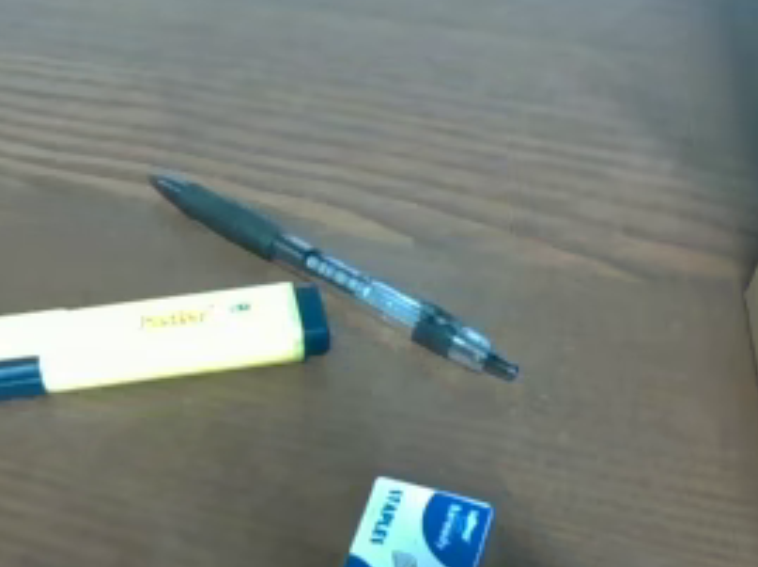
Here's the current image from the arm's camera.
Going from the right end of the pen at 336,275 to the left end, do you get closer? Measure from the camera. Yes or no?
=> No
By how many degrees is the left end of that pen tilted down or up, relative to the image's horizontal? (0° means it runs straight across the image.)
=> Up by 28°
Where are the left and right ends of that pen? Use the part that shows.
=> 150,176 and 518,373
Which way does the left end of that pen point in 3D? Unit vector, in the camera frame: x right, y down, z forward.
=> [-0.82, -0.43, 0.36]
